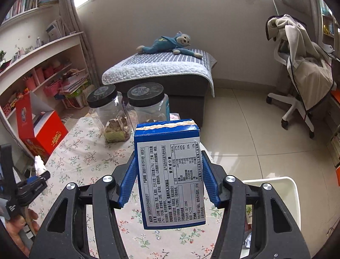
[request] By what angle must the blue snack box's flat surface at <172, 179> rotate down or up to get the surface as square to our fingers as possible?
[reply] turn it 30 degrees down
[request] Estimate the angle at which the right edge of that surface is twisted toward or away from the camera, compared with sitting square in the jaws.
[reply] 1 degree away
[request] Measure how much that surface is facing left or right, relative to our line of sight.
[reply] 3 degrees right
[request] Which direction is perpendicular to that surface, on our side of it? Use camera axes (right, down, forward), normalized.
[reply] x=0.03, y=-0.21, z=-0.98
